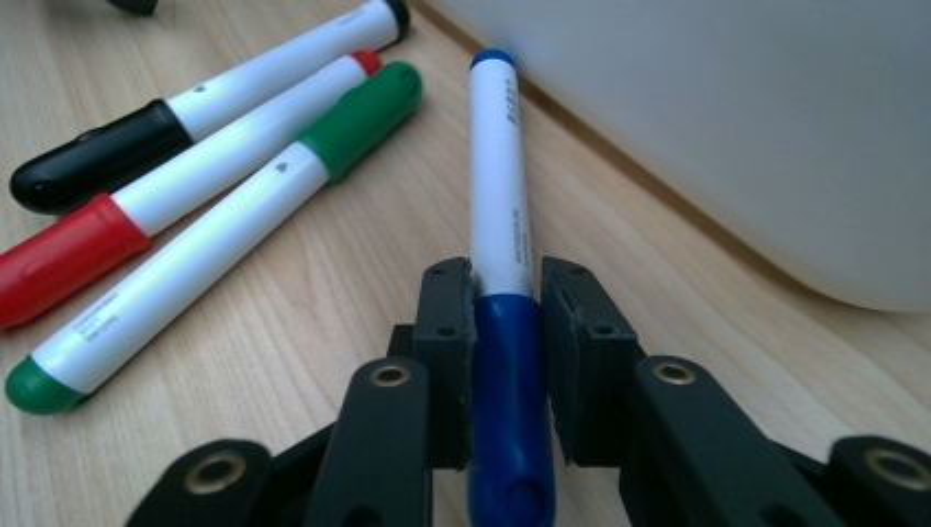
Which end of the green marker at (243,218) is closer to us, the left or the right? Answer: Left.
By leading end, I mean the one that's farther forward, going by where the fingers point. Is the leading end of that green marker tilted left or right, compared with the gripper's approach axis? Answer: Right.
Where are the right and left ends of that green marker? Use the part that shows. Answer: (415,70) and (21,410)
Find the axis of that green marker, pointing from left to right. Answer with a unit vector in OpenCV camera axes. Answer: [0.60, -0.71, 0.37]
